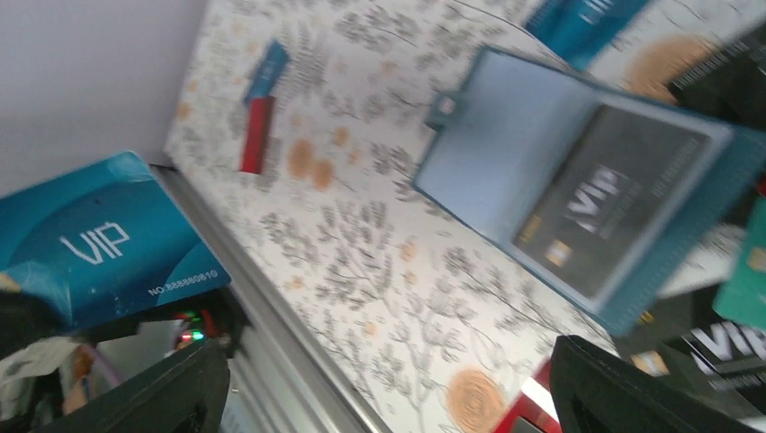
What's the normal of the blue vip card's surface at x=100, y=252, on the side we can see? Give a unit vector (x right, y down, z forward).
(0.03, 0.49, -0.87)
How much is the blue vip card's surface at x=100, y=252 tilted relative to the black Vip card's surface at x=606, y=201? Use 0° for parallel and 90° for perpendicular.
63°
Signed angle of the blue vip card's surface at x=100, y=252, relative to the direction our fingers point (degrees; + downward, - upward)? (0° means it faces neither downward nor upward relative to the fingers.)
4
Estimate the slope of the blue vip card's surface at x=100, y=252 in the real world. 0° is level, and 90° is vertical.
55°
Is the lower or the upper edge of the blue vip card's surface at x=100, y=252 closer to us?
The upper edge
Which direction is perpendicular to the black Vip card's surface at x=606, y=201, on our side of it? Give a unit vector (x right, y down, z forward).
(-0.73, -0.19, -0.65)
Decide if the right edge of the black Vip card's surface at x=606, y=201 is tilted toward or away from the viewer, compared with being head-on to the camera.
Toward the viewer
